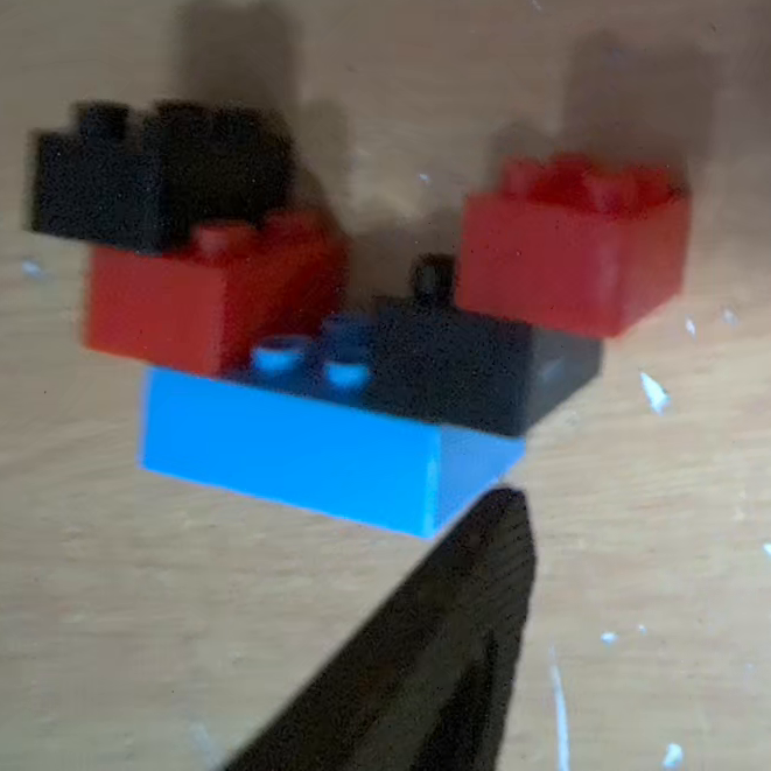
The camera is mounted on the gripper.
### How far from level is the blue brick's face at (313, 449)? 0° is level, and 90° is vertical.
2°.

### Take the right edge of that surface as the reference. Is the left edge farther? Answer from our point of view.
Yes.

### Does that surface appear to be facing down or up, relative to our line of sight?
Down.

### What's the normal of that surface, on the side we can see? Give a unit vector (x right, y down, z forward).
x=-0.61, y=0.33, z=-0.72

